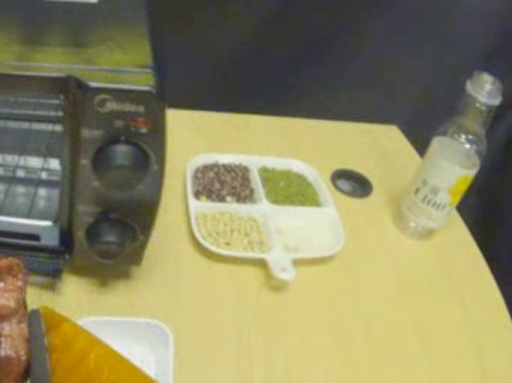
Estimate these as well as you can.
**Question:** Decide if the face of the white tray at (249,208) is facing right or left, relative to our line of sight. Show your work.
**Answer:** Normal (right, down, forward): x=0.24, y=-0.72, z=-0.65
Result: Right

